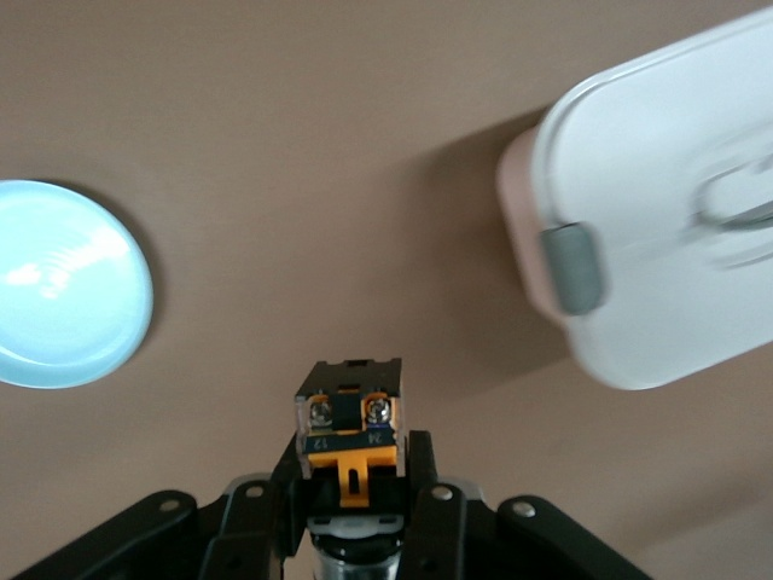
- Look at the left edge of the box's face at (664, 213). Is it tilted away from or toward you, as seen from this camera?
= toward
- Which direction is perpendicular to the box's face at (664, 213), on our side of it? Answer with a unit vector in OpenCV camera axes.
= [0.15, 0.20, -0.97]
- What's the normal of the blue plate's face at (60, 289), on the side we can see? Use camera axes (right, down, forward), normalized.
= [0.13, 0.21, -0.97]
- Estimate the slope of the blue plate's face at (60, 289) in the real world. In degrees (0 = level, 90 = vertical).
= 1°
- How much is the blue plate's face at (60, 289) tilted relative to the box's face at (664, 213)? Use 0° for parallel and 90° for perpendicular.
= 1°
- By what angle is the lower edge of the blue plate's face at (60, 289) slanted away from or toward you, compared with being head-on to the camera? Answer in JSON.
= {"direction": "away", "degrees": 14}
